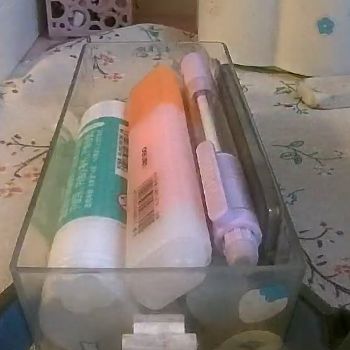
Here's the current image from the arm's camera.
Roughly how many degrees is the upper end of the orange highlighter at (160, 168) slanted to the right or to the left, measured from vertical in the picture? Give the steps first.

Ends: upper (152, 66); lower (169, 269)
Result: Left by 5 degrees

